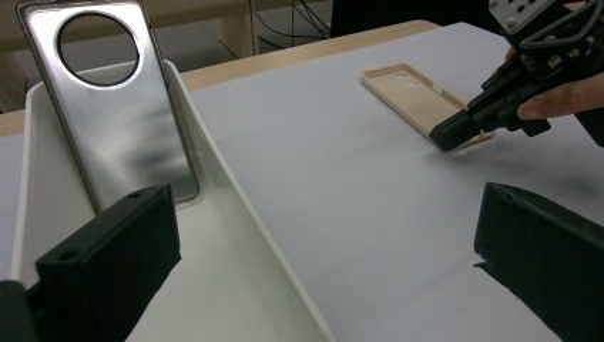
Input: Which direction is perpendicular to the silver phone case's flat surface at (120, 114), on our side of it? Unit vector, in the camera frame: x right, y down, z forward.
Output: x=0.39, y=0.10, z=-0.91
